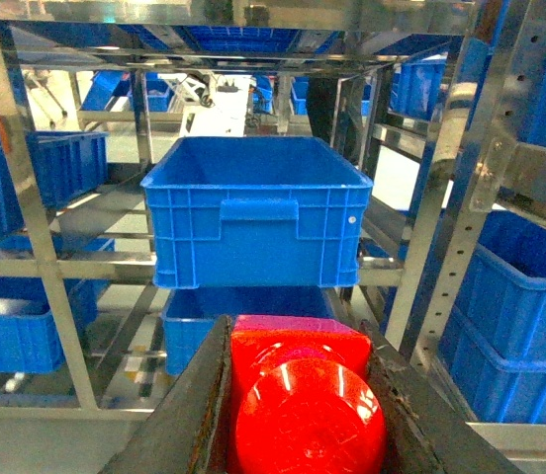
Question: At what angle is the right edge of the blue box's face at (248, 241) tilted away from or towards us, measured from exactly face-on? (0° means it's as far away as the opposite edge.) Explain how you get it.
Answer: Normal (right, down, forward): [0.11, 0.44, -0.89]
Result: Away by 4 deg

